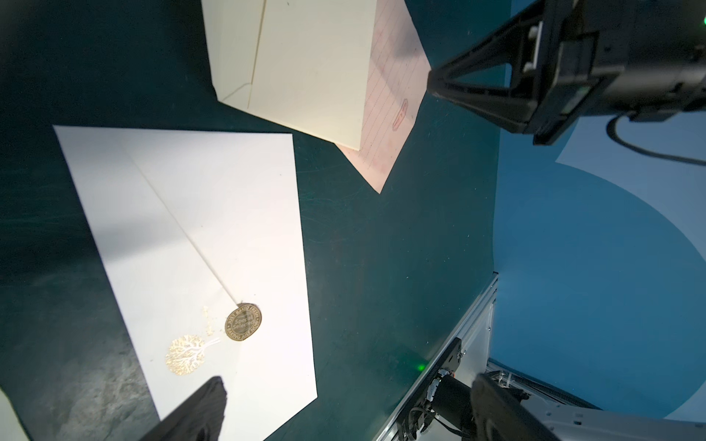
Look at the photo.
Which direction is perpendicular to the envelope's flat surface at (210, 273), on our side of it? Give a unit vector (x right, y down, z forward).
(0.69, 0.17, -0.70)
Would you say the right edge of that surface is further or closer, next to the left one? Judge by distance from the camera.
Further
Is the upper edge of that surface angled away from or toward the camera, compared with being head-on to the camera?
Toward
